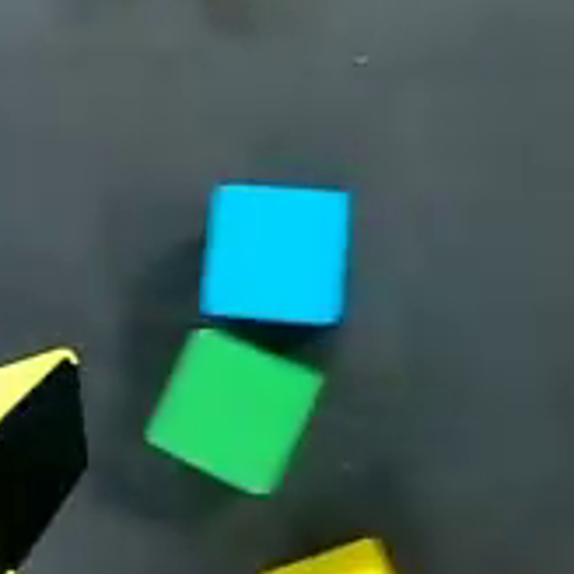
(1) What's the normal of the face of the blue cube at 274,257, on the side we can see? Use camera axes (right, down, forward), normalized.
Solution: x=-0.07, y=-0.07, z=-1.00
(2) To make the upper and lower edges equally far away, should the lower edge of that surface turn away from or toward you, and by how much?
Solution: Turn it away from me by 6°
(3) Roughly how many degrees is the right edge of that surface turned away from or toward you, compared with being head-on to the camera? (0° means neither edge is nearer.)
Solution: Toward me by 5°
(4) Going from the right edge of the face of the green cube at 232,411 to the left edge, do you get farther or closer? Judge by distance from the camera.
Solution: Farther
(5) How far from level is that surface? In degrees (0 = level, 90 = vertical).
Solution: 1°
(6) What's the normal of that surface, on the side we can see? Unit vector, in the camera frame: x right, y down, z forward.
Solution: x=-0.08, y=-0.07, z=-0.99
